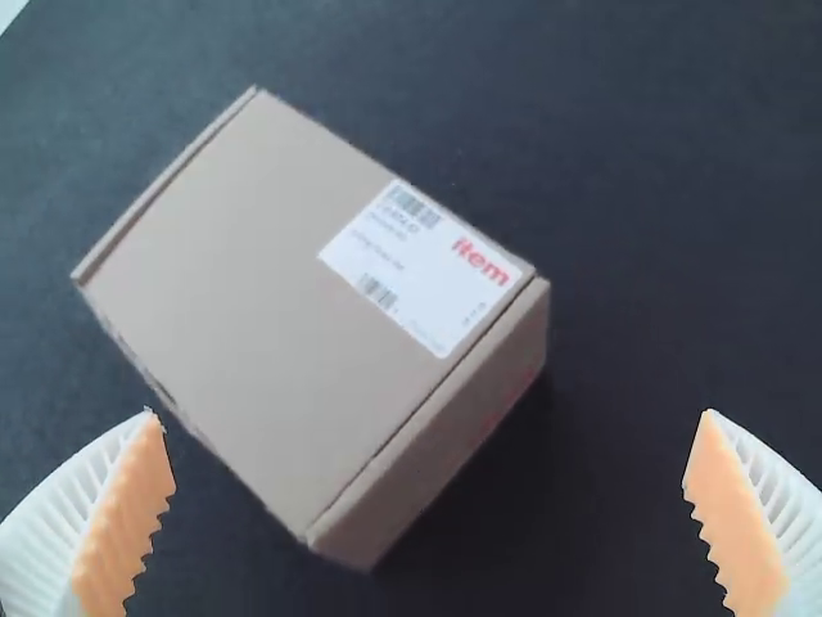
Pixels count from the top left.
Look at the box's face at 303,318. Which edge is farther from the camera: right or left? The left edge
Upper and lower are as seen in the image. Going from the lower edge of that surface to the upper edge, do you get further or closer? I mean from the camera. Further
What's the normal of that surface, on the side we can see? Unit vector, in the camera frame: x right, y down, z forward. [-0.14, -0.44, -0.89]
